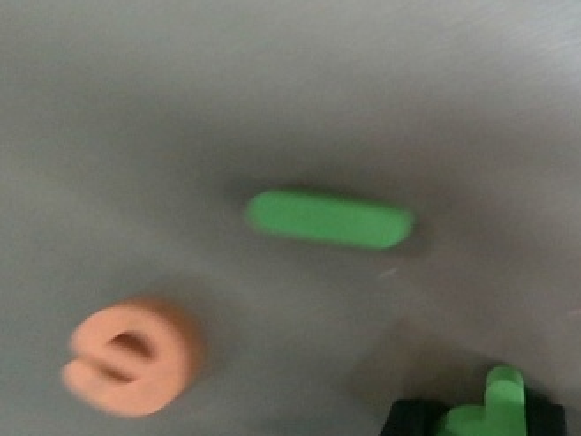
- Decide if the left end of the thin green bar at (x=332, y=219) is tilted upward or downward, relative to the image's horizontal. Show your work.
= Ends: left (x=246, y=207); right (x=413, y=231)
Result: up
